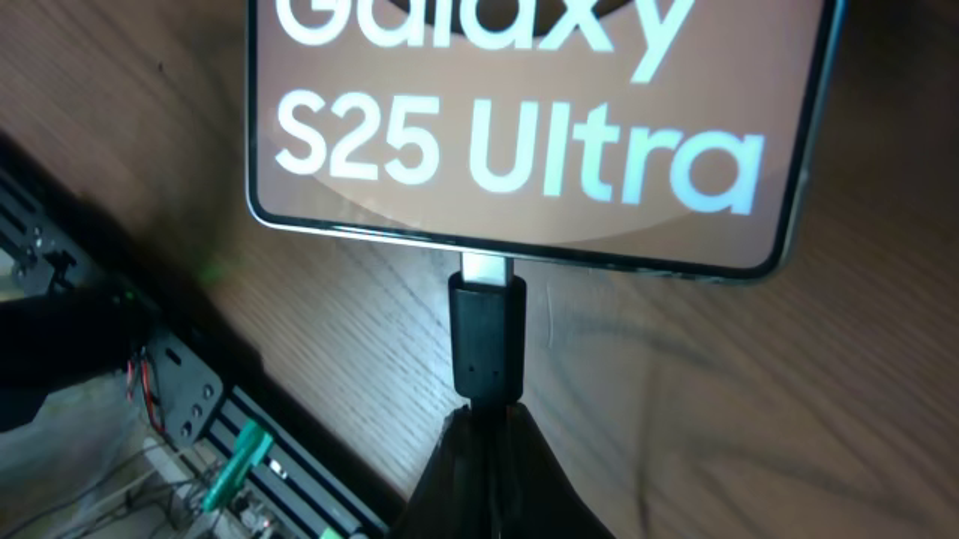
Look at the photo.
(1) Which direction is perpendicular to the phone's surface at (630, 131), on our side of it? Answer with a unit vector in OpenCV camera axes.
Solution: (-0.19, 0.23, -0.95)
